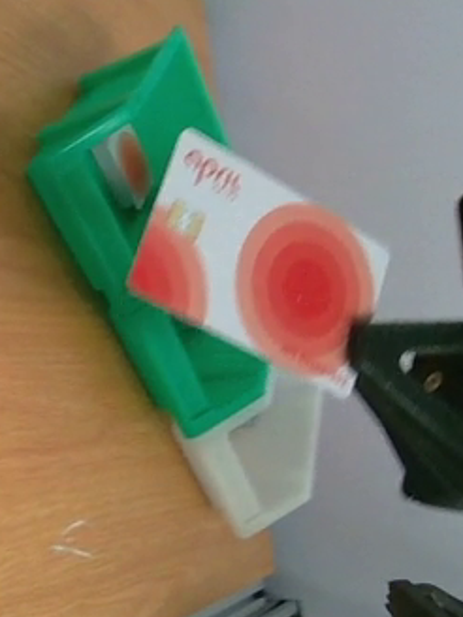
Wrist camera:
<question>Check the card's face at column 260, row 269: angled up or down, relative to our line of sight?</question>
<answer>up</answer>
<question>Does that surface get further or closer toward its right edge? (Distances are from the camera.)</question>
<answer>further</answer>
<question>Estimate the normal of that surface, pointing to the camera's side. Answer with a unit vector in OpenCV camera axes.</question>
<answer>x=0.56, y=-0.10, z=-0.82</answer>
